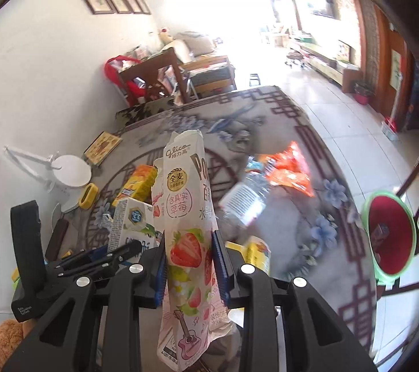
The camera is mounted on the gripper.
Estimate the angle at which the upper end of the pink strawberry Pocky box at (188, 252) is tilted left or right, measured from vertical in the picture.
Left by 2 degrees

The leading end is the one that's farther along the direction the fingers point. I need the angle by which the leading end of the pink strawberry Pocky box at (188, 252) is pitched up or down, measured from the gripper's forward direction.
Up by 64 degrees

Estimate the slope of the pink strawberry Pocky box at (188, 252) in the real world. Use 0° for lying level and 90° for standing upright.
22 degrees

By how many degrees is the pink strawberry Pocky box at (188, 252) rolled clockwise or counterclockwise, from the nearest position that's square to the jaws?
Counterclockwise by 2 degrees

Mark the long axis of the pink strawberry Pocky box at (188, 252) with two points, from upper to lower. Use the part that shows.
(184, 130) and (193, 370)

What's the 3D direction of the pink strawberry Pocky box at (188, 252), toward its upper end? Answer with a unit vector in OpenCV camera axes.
x=-0.06, y=-0.97, z=0.24

